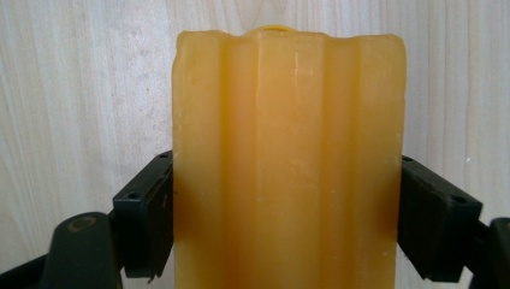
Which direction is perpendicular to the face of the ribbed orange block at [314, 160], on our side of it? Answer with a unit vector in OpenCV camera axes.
[0.10, 0.09, -0.99]
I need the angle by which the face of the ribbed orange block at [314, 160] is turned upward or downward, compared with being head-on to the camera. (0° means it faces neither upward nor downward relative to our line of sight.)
Down by 9 degrees.
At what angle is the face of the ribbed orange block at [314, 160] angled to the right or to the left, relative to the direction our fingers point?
Right by 6 degrees.
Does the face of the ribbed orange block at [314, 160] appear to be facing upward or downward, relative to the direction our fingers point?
Up.
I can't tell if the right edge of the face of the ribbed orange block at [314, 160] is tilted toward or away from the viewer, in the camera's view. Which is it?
Away.
